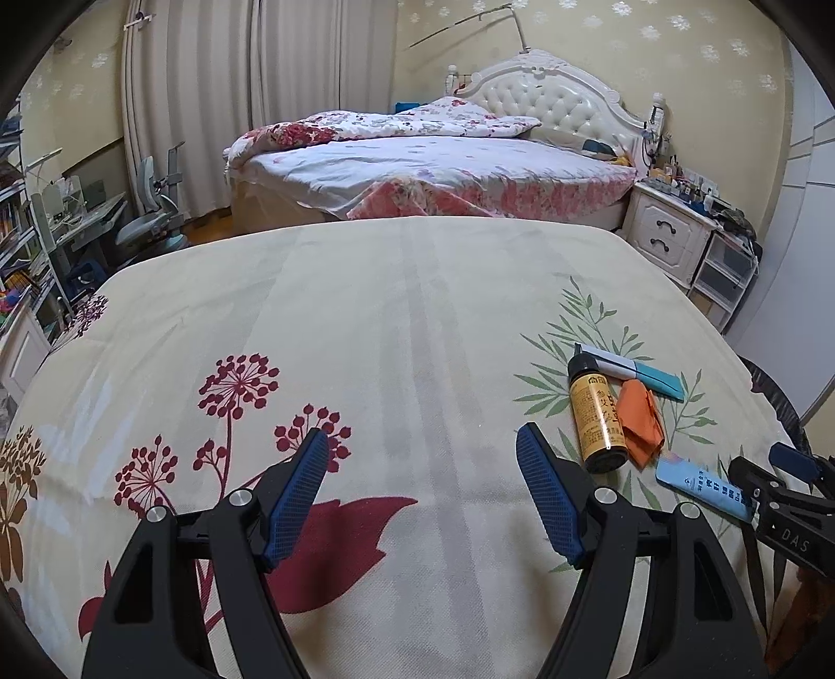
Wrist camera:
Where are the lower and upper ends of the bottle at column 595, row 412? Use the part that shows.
column 607, row 472 and column 579, row 353
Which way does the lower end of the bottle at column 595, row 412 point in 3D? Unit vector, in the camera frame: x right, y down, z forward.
(-0.16, 0.65, -0.75)
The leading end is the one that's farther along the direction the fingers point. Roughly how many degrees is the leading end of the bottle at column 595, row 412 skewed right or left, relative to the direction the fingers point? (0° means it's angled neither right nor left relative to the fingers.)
Right by 10 degrees
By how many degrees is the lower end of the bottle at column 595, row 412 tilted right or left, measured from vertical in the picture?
Right by 13 degrees
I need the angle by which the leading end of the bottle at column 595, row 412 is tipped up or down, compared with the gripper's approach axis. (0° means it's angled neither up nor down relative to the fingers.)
Up by 28 degrees
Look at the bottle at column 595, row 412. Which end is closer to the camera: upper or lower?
Lower
